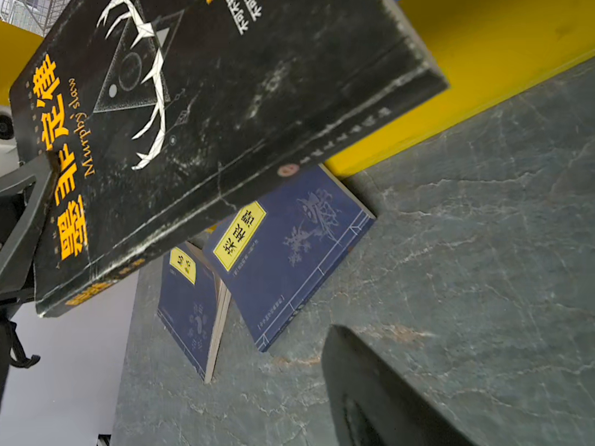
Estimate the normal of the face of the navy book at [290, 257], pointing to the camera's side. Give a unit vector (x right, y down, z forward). x=-0.63, y=-0.01, z=-0.78
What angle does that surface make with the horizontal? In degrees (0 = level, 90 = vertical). 12 degrees
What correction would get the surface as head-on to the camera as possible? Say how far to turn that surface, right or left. turn it right by 40 degrees
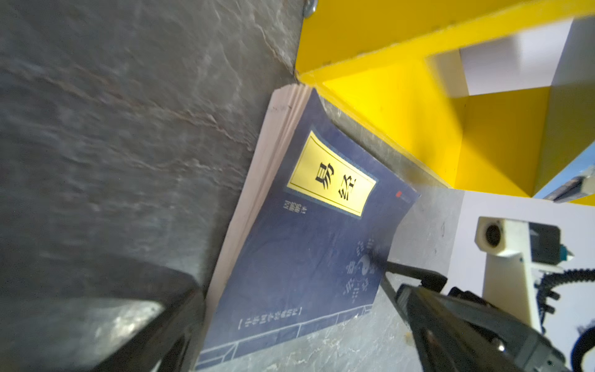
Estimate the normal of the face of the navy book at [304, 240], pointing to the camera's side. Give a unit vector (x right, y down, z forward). x=0.66, y=0.24, z=-0.71
